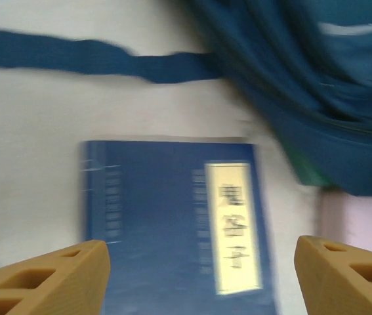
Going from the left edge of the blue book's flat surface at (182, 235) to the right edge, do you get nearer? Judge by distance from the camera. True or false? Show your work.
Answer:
Normal (right, down, forward): x=0.33, y=-0.18, z=-0.93
Result: false
